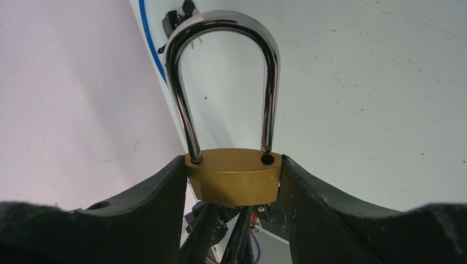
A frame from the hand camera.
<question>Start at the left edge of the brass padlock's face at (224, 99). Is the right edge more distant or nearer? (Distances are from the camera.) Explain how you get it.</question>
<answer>Normal (right, down, forward): x=-0.75, y=0.38, z=-0.55
Result: nearer</answer>
